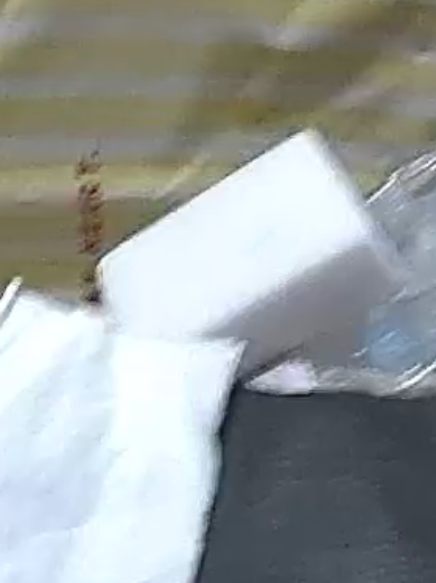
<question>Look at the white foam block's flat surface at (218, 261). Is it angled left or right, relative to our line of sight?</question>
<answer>left</answer>
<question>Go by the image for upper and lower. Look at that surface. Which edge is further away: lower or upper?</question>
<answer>upper</answer>
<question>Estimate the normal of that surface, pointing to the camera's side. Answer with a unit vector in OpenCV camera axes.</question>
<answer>x=-0.46, y=-0.59, z=-0.66</answer>
